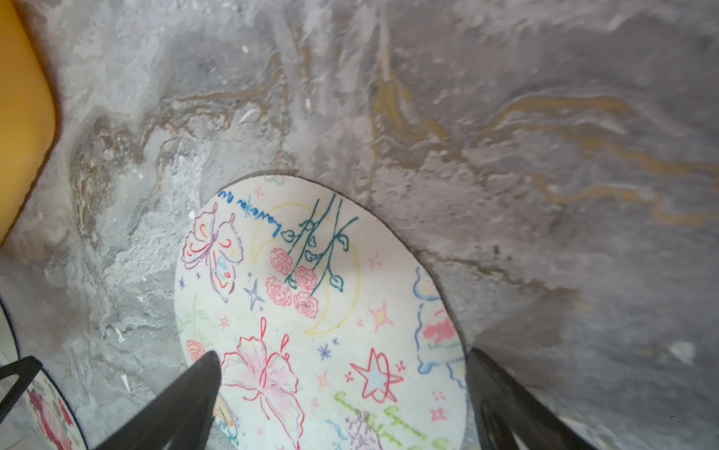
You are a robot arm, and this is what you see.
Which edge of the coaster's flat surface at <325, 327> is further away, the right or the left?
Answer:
the left edge
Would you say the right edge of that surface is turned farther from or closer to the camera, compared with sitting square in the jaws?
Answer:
closer to the camera
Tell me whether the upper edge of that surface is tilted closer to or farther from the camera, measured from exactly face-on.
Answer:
closer to the camera
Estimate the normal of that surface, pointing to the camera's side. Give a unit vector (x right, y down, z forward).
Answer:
x=-0.35, y=0.24, z=-0.91
